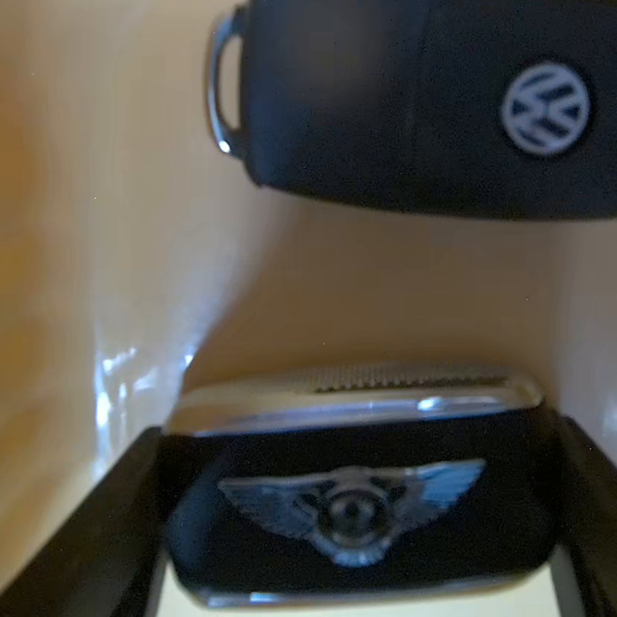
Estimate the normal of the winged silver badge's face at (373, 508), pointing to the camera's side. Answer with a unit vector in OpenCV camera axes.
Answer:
[-0.06, 0.25, -0.97]
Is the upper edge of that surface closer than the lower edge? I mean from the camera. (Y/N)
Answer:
Y
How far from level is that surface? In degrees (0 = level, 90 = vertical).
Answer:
10°
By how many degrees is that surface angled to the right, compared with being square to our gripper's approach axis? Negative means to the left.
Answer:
1
